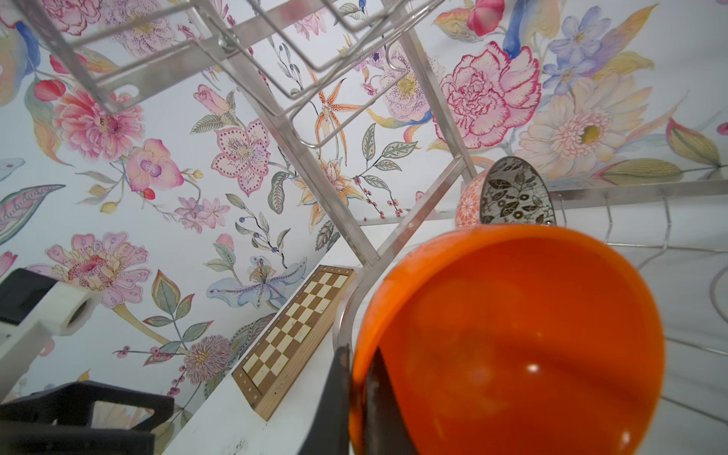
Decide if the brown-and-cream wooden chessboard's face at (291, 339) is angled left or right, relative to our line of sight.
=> Left.
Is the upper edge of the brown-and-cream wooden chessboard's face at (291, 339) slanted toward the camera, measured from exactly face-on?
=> No.
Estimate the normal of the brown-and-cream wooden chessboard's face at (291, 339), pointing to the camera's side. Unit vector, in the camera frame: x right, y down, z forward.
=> x=-0.51, y=-0.75, z=-0.41
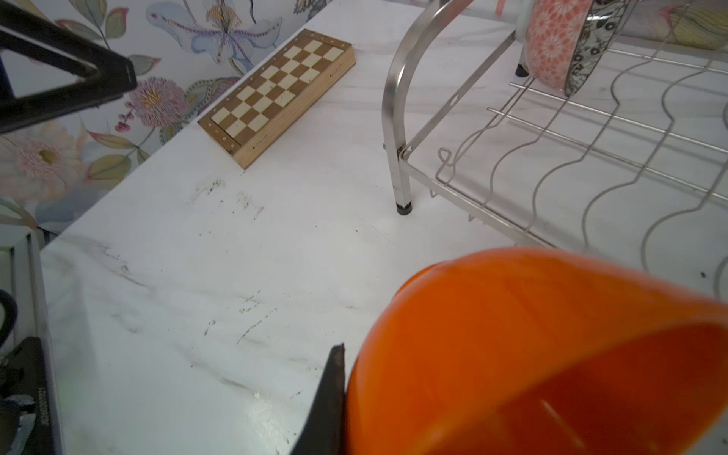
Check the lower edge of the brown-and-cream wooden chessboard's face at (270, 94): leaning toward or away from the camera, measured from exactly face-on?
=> Toward the camera.
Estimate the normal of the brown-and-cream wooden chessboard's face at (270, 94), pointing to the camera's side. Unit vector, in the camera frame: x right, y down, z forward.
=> x=-0.21, y=-0.45, z=-0.87
